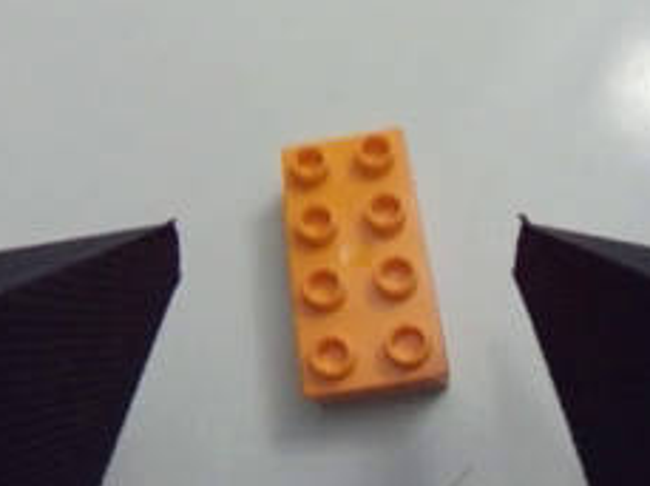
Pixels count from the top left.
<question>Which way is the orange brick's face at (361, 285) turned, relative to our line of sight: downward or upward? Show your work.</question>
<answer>Normal (right, down, forward): x=-0.10, y=-0.38, z=-0.92
Result: up</answer>
